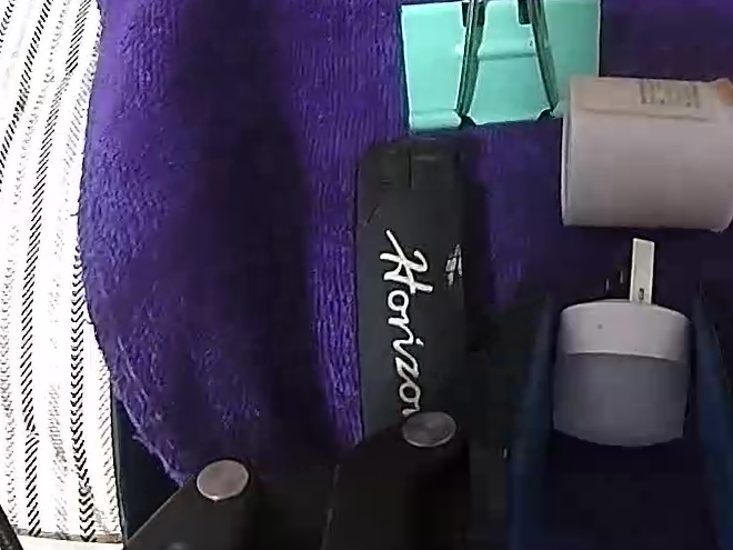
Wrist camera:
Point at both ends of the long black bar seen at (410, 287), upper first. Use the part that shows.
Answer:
(414, 137) and (413, 437)
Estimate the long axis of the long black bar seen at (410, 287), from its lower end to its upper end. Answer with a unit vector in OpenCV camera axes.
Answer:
[0.04, -0.96, 0.26]
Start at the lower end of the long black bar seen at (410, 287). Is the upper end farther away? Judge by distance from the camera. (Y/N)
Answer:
Y
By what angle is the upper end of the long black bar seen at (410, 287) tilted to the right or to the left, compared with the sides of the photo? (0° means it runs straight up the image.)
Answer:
0 degrees
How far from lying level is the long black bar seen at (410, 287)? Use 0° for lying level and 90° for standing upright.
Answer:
0 degrees
